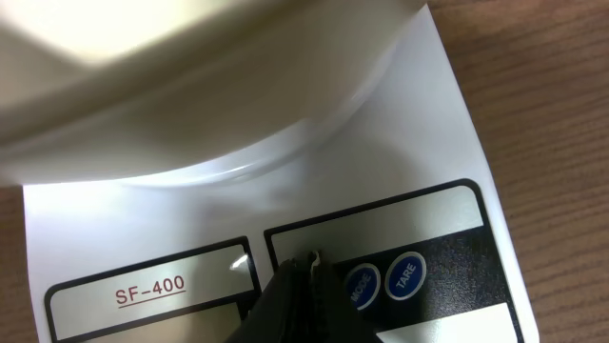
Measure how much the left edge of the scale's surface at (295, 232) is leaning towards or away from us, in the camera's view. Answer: 5 deg away
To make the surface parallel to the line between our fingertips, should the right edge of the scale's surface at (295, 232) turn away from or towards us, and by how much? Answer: Turn it 3 deg away from us
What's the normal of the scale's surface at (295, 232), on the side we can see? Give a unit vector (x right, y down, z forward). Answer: [-0.07, -0.09, -0.99]
